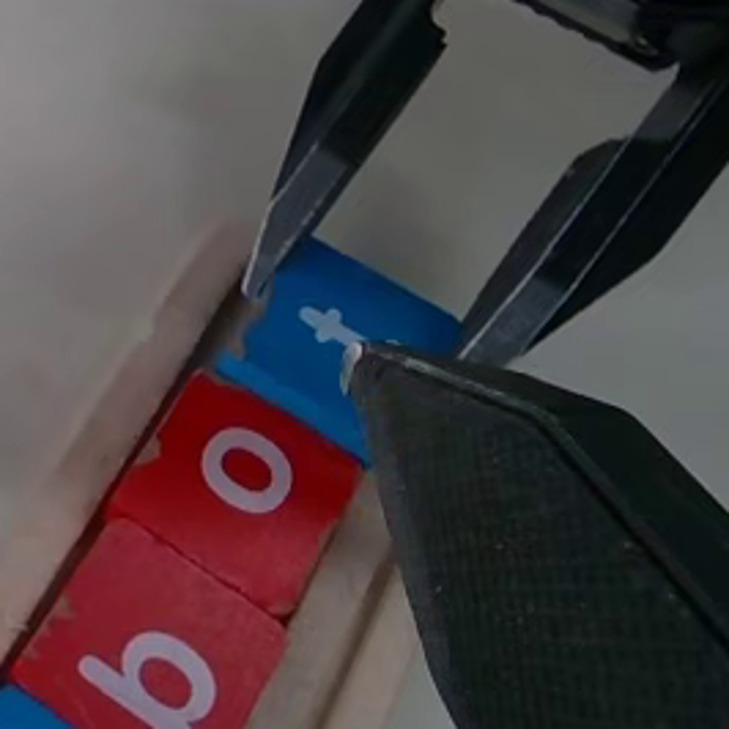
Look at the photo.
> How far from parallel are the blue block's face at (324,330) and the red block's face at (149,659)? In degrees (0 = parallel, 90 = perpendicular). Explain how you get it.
Normal (right, down, forward): x=0.40, y=-0.41, z=-0.82
Other normal: x=0.42, y=-0.46, z=-0.78
Result: 4°
